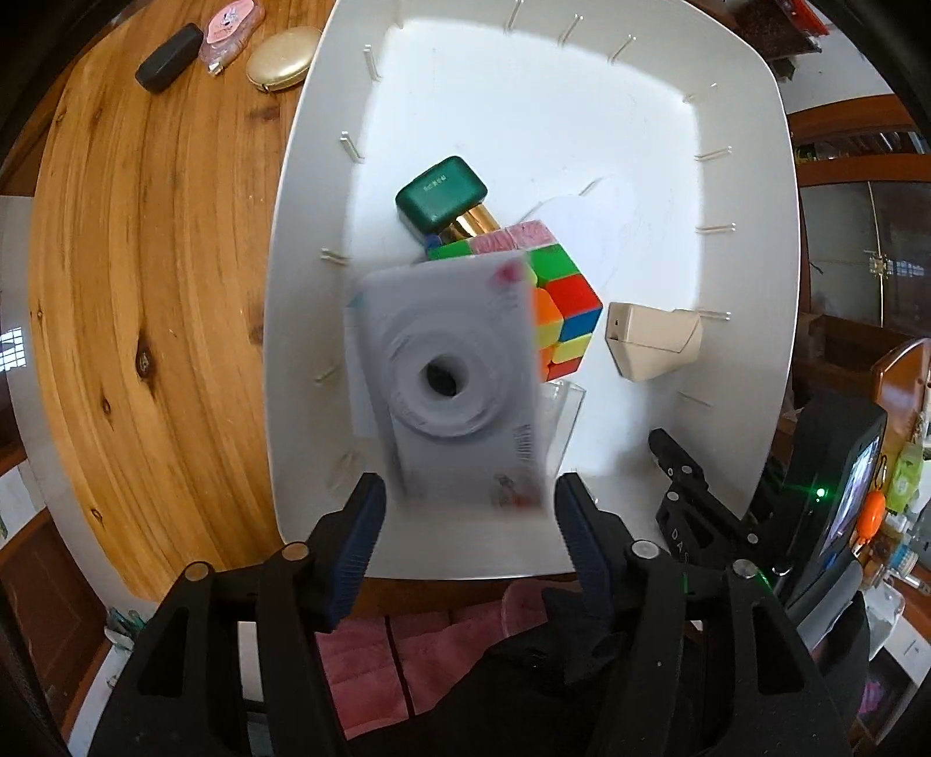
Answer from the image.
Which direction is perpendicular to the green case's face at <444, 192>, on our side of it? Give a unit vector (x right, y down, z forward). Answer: (0.14, 0.21, -0.97)
